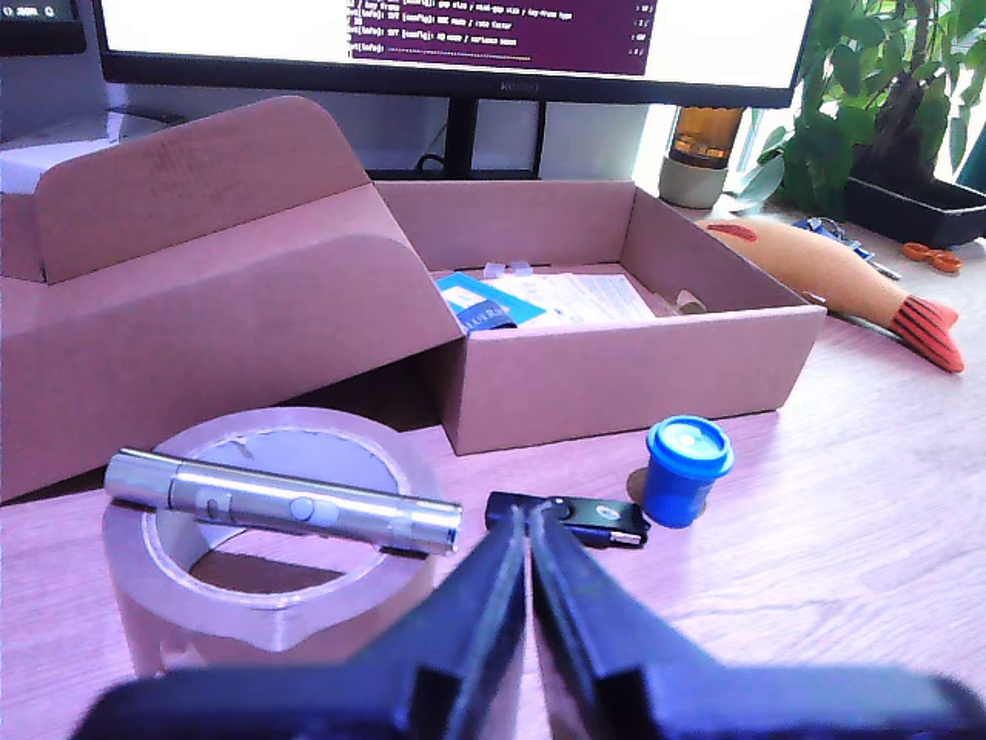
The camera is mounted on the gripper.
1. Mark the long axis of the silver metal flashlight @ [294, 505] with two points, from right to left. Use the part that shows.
[459, 533] and [105, 473]
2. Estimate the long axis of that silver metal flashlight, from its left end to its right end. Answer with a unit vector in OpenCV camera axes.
x=0.98, y=0.17, z=-0.02
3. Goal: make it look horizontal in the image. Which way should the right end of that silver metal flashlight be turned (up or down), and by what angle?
Turn it up by 10°.
